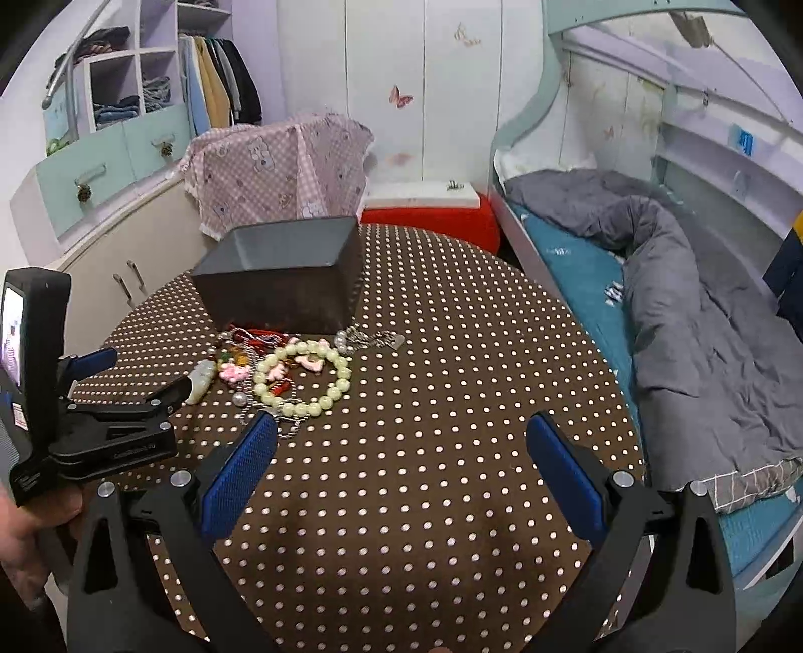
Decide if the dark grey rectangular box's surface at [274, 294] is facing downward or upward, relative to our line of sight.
Down.

